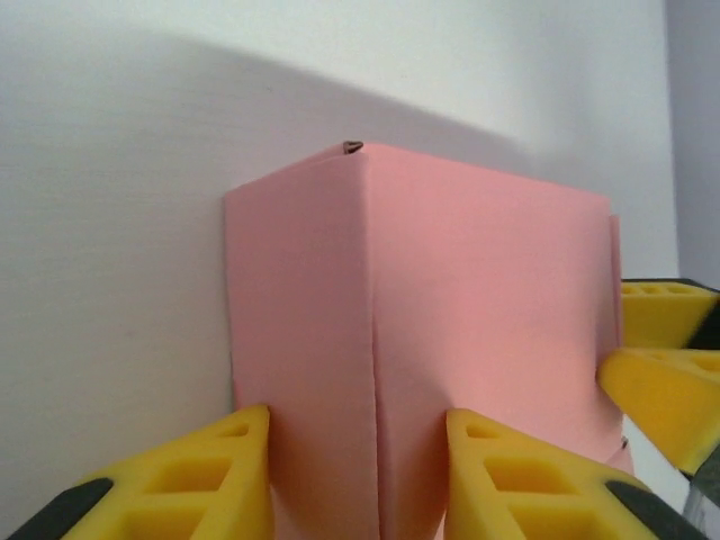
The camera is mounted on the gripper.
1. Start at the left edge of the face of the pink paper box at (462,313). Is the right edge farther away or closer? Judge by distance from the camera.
farther away
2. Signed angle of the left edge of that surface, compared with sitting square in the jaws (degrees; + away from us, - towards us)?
-47
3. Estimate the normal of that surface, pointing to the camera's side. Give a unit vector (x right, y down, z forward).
x=0.72, y=-0.02, z=-0.69
